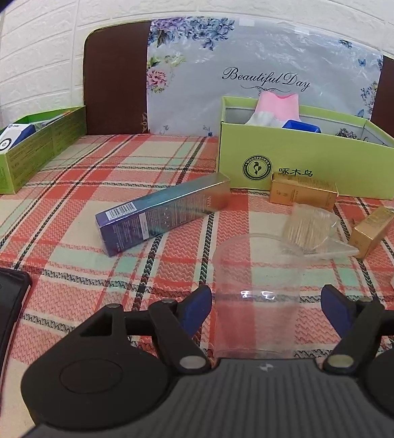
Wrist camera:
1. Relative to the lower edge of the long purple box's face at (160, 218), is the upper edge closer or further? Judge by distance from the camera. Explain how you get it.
Normal (right, down, forward): x=0.54, y=0.51, z=-0.67
Result: closer
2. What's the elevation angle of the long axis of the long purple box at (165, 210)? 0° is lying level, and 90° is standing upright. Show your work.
Ends: right (231, 186); left (100, 237)
Axis, left to right (right, down, forward): x=0.84, y=-0.35, z=0.41
Up: x=-0.02, y=-0.79, z=-0.61
Result: 0°
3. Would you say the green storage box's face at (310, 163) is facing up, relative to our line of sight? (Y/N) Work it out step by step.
Normal (right, down, forward): x=-0.07, y=0.64, z=-0.77
Result: N
